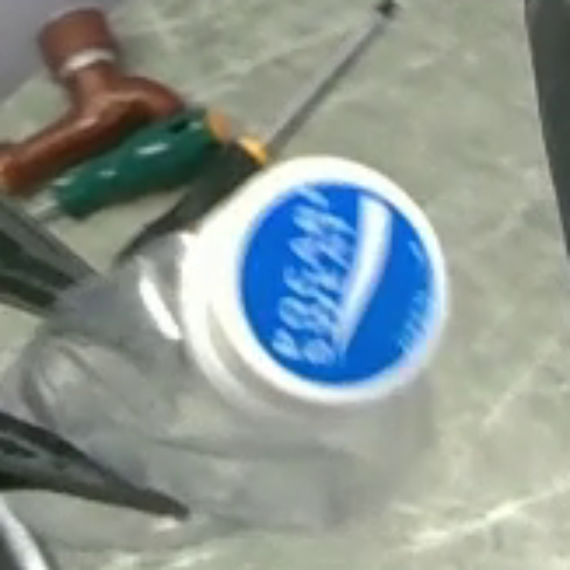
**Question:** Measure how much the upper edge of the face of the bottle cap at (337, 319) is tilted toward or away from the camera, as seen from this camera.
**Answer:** toward the camera by 6 degrees

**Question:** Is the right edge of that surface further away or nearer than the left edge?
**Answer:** further away

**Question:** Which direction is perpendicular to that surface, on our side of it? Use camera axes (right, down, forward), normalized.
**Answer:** x=0.25, y=0.08, z=-0.96

